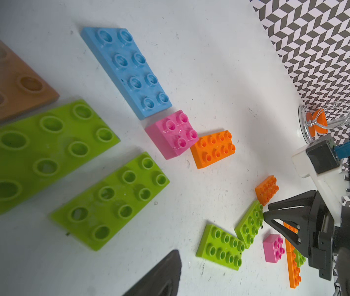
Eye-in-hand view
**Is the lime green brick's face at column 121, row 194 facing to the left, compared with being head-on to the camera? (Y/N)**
N

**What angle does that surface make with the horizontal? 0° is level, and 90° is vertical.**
6°

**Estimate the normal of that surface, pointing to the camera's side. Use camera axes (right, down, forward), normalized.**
x=0.46, y=-0.27, z=-0.84

